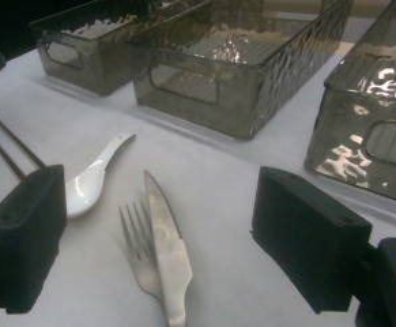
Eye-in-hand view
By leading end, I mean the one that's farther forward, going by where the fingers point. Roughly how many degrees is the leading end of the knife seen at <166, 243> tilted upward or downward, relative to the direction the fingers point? 23 degrees up
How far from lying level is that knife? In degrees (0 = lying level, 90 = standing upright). 1 degree
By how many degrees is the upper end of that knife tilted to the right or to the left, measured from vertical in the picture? 12 degrees left
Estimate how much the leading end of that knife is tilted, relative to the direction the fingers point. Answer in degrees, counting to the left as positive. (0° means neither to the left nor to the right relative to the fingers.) 6
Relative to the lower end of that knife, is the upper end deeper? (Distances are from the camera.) yes
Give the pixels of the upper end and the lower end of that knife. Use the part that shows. <151, 169> and <184, 326>
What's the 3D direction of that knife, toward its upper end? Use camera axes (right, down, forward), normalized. [-0.25, -0.66, 0.71]
